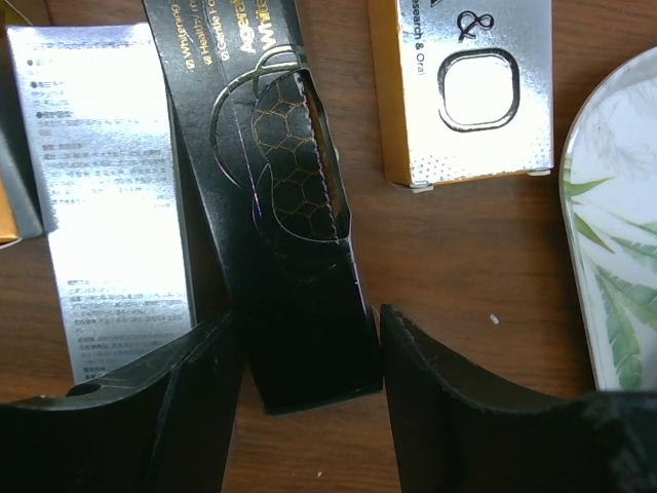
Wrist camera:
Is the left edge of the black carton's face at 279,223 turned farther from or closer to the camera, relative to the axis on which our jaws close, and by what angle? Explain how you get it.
Normal (right, down, forward): x=-0.04, y=0.20, z=-0.98
Line between the fingertips: x=1.00, y=0.00, z=0.00
Result: farther by 2°

